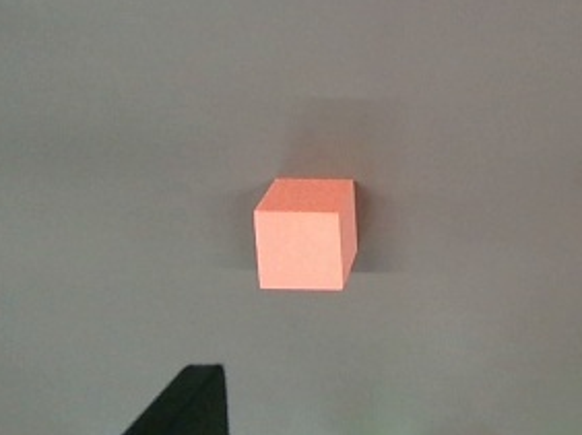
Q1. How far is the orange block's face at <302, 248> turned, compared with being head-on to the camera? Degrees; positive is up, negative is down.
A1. -29

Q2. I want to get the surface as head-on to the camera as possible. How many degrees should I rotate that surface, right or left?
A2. Turn it 14° right

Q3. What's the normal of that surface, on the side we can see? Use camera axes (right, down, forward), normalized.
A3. [-0.22, 0.44, -0.87]

